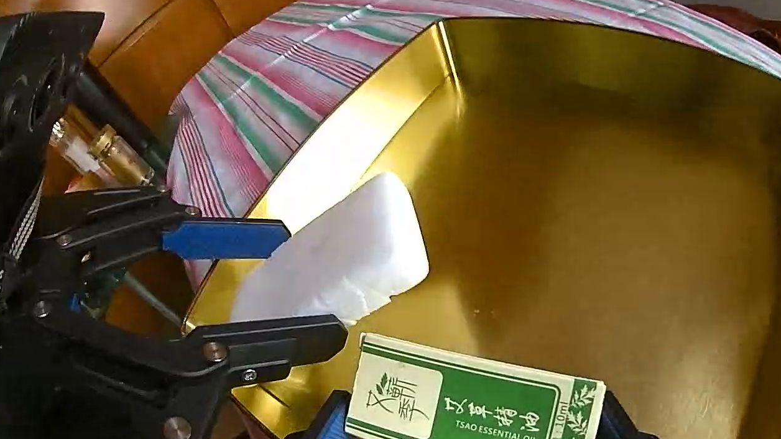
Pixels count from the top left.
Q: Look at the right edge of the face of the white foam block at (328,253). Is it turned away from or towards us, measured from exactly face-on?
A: towards
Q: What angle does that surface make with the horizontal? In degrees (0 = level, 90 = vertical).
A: 16°
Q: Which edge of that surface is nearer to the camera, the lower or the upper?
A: lower
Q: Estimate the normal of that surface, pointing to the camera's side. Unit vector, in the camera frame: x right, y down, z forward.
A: x=-0.56, y=-0.62, z=-0.55
